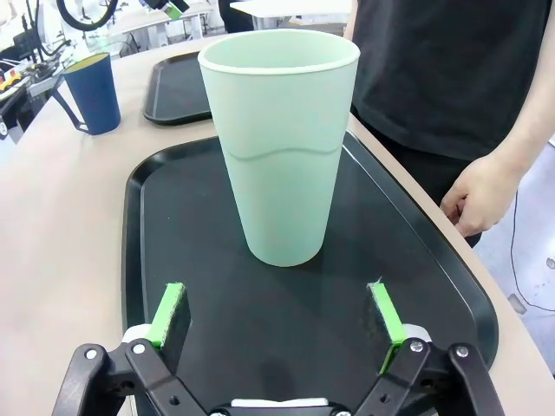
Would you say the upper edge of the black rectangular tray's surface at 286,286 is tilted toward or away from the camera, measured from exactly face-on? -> away from the camera
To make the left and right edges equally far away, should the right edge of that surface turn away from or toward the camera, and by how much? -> turn it 2° away from the camera
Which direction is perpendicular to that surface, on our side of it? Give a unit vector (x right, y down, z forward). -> (-0.05, -0.71, -0.71)
